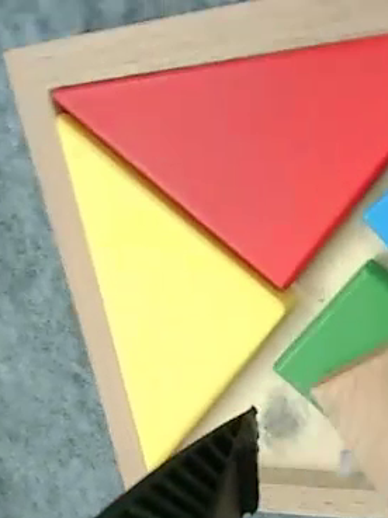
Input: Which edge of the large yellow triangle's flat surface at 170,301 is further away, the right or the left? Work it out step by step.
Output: Normal (right, down, forward): x=-0.45, y=0.27, z=-0.85
Result: left
